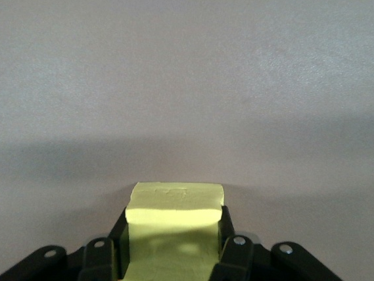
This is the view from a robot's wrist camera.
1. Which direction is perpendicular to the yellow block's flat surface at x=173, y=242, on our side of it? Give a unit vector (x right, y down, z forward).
x=-0.05, y=0.12, z=-0.99
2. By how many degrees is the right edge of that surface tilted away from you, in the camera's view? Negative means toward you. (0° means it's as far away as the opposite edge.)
-6
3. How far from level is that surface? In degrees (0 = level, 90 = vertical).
1°
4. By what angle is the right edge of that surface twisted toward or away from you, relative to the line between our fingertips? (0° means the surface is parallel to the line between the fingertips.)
toward by 2°
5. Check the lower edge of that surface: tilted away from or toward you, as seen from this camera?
away
